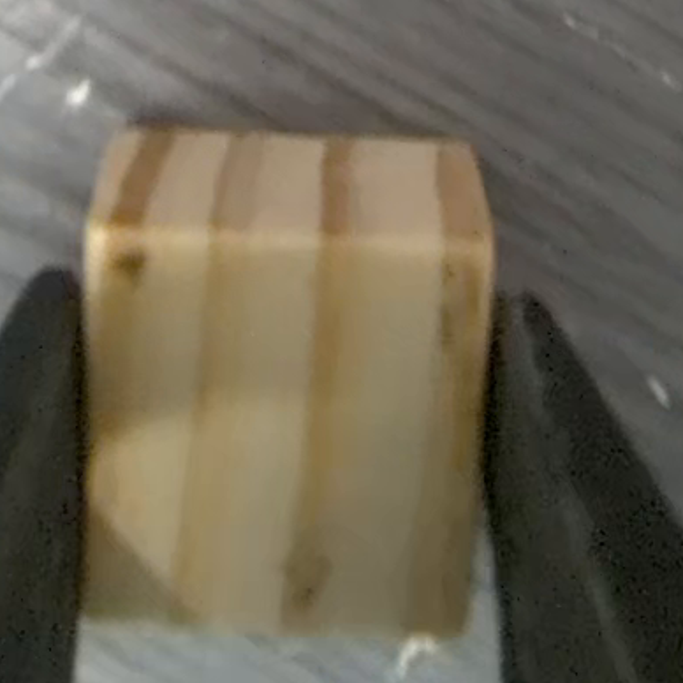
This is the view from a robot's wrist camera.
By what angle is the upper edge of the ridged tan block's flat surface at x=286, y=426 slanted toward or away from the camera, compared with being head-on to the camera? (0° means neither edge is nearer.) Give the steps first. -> Normal (right, down, forward): [0.01, 0.49, -0.87]
Result: toward by 32 degrees
